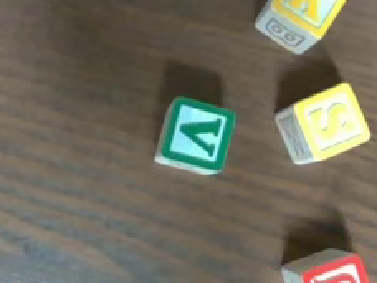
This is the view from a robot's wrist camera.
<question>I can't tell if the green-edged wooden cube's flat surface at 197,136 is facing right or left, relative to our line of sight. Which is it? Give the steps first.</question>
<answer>Normal (right, down, forward): (0.14, -0.13, -0.98)
Result: Right.</answer>
